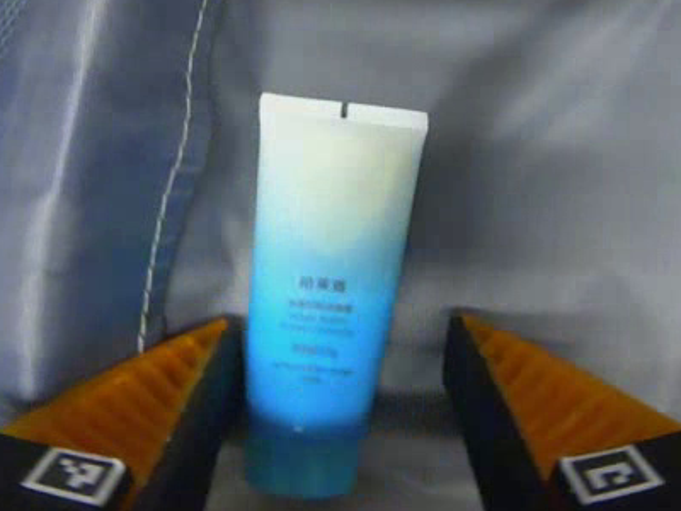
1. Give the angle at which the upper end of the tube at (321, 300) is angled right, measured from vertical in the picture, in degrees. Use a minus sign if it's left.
7
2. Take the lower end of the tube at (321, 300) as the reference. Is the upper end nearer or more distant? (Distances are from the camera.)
Nearer
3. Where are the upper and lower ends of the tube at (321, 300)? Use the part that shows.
(346, 100) and (297, 498)
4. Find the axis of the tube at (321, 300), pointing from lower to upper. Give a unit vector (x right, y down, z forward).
x=0.11, y=-0.95, z=-0.28
